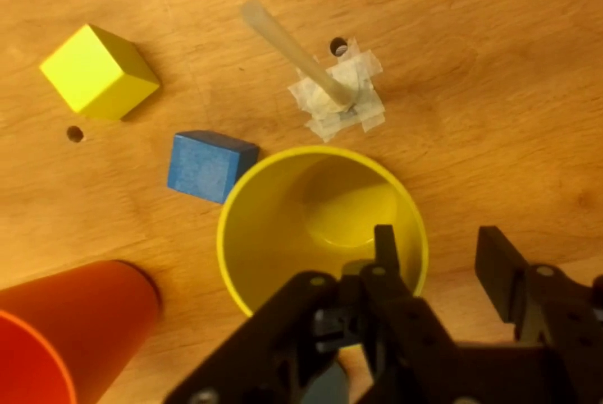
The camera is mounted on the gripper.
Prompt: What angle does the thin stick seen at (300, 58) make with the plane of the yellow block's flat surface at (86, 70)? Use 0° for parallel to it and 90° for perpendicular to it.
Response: 75°.

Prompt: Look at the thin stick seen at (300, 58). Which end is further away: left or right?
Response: Right.

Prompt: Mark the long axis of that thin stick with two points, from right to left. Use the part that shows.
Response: (352, 105) and (242, 4)

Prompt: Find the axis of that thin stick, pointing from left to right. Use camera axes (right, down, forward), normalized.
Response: [0.37, 0.01, 0.93]

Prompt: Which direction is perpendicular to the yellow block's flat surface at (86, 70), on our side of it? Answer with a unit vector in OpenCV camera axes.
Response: [-0.23, 0.20, -0.95]

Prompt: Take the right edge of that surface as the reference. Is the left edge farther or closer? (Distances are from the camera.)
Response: Farther.

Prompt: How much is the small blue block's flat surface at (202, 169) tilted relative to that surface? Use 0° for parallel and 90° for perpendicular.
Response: 0°.

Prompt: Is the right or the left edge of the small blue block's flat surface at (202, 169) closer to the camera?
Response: Right.

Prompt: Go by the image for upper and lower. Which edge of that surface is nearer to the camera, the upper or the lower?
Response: Upper.

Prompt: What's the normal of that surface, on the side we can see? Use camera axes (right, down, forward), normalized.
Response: [-0.23, 0.20, -0.95]

